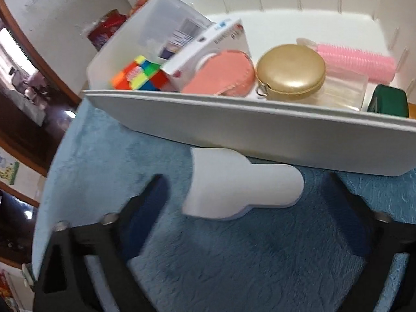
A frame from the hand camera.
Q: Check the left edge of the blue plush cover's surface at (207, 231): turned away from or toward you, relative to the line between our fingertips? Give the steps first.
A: Normal (right, down, forward): (-0.39, -0.38, -0.84)
Line between the fingertips: (0.98, 0.02, -0.19)
Result: Away
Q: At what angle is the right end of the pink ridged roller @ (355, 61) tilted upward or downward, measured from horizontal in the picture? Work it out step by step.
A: Ends: right (395, 74); left (314, 50)
Result: Down by 17 degrees
